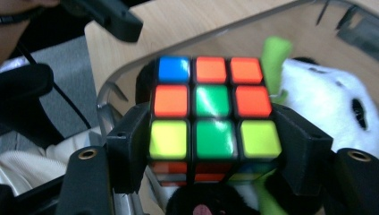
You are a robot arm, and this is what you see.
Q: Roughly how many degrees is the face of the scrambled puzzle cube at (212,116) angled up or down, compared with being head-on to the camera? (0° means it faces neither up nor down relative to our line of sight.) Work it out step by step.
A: Normal (right, down, forward): x=0.04, y=-0.53, z=-0.85
Result: 30 deg up.
